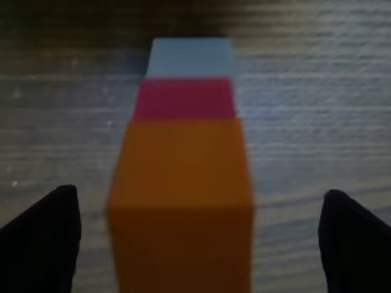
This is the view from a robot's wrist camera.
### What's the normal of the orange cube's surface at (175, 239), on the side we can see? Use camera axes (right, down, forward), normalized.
x=0.01, y=0.52, z=-0.85

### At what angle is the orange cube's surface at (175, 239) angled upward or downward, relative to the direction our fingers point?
up by 7°

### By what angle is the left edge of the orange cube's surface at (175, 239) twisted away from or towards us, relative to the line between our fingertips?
towards by 4°

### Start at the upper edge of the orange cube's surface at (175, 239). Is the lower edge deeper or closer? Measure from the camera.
deeper

